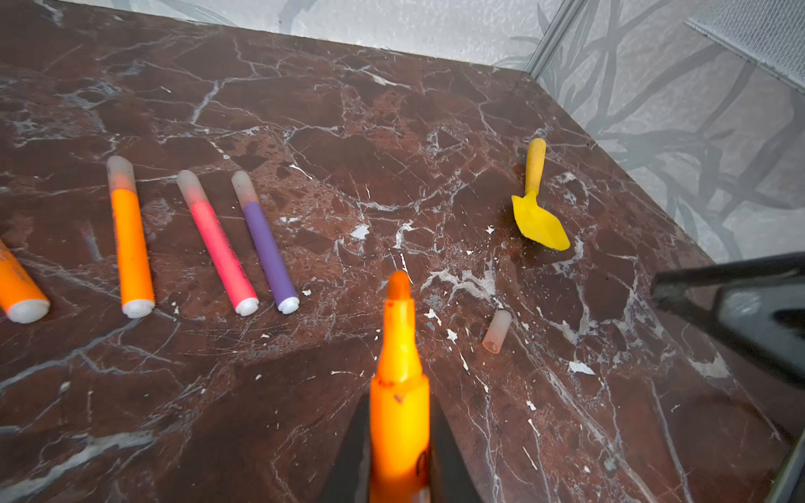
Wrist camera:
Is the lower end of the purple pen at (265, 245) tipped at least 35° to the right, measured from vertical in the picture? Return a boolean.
False
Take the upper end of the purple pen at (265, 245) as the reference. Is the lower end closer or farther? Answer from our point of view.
Closer.
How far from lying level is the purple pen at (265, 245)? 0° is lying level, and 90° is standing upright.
0°.
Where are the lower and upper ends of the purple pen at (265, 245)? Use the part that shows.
(290, 313) and (238, 171)
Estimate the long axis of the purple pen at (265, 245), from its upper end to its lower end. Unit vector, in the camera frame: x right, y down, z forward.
(0.49, 0.78, -0.38)
